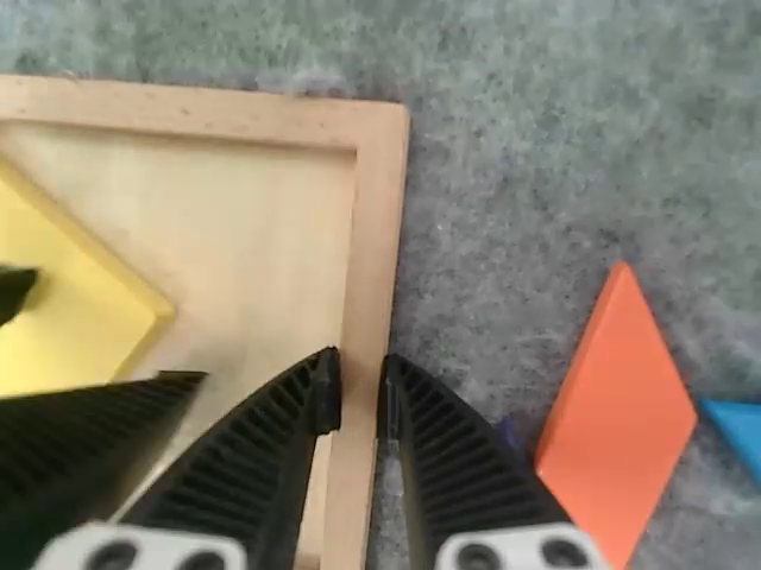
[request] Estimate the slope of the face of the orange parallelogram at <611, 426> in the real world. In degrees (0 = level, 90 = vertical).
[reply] 1 degree
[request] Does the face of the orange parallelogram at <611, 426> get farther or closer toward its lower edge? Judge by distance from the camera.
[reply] farther
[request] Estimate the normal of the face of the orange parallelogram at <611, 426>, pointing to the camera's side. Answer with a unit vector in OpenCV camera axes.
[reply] [-0.17, 0.14, -0.98]
